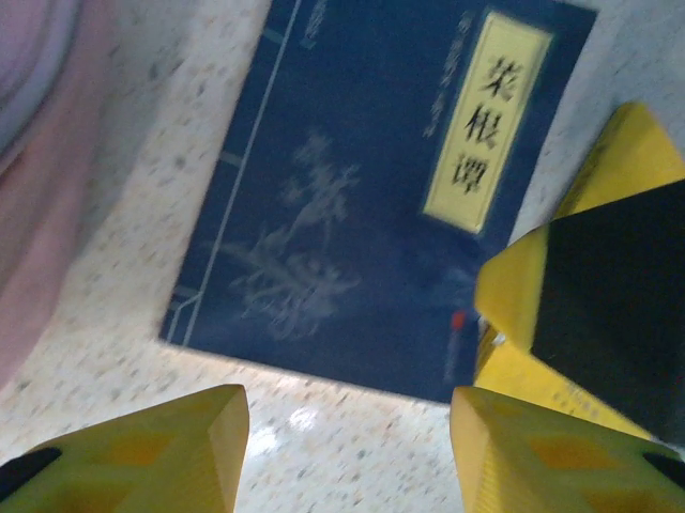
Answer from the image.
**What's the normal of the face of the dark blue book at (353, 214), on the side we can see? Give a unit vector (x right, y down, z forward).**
(0.37, 0.00, -0.93)

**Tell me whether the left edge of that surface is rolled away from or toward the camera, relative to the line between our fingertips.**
toward

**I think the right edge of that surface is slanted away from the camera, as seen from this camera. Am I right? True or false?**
true

